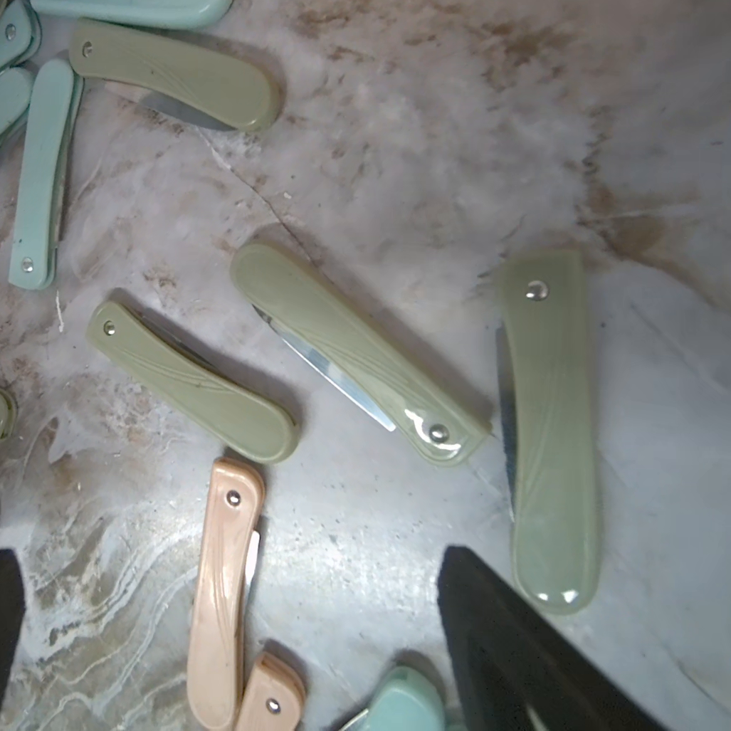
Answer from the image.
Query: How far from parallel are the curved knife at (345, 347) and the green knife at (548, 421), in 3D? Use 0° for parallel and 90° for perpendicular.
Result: 47°
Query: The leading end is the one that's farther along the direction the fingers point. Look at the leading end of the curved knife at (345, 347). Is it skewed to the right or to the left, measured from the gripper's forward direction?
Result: left
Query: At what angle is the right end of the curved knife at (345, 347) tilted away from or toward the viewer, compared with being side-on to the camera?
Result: toward by 4°
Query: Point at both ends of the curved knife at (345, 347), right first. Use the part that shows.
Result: (468, 458) and (239, 250)
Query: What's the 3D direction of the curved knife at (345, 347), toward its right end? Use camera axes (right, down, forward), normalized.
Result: x=0.76, y=0.65, z=-0.01
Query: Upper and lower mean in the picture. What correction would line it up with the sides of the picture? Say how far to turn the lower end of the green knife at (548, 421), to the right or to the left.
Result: turn it left by 3°
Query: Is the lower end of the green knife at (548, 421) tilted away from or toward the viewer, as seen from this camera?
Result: away
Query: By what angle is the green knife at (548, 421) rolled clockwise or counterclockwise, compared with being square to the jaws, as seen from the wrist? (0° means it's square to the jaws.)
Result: CCW by 4°
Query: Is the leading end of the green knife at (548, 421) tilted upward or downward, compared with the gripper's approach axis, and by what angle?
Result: up by 63°
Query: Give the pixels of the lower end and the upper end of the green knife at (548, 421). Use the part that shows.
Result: (560, 615) and (538, 251)
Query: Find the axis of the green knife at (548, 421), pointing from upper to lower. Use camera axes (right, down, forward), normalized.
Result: x=0.04, y=0.99, z=0.13
